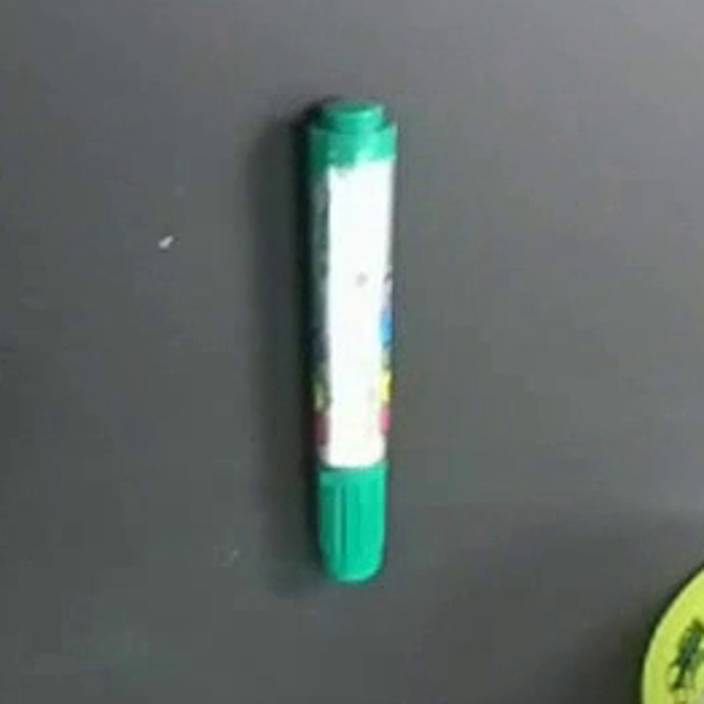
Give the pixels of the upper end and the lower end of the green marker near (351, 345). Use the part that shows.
(352, 100) and (350, 581)
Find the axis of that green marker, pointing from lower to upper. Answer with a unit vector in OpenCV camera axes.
x=-0.01, y=-0.93, z=-0.36
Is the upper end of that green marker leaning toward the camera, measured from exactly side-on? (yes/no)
yes
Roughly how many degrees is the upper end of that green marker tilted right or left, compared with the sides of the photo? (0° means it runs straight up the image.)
0 degrees
